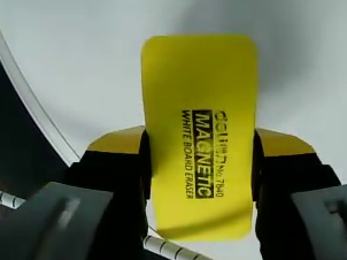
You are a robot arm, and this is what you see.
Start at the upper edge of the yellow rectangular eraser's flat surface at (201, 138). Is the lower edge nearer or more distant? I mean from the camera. more distant
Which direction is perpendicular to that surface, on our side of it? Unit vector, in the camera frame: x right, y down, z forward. (-0.09, 0.30, -0.95)
